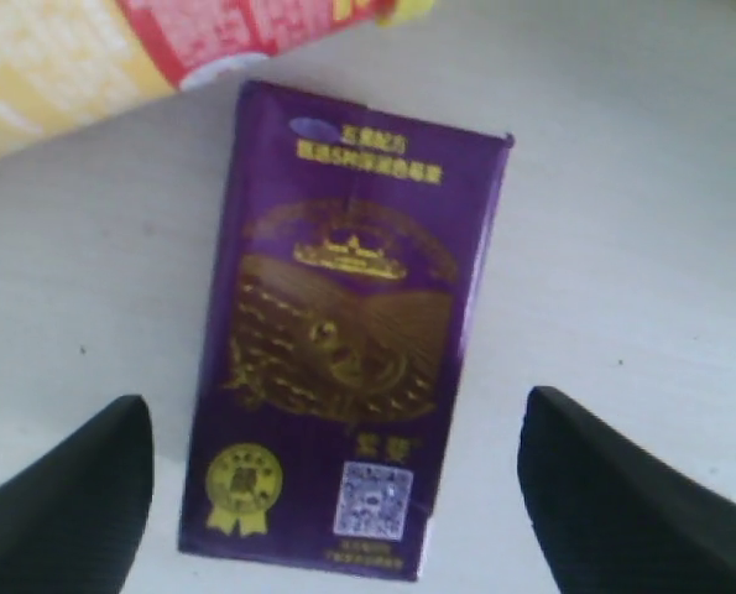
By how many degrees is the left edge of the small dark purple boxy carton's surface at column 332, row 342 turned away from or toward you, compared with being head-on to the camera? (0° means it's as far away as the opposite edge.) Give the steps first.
Normal (right, down, forward): (0.12, 0.20, -0.97)
Result: 4° toward me.
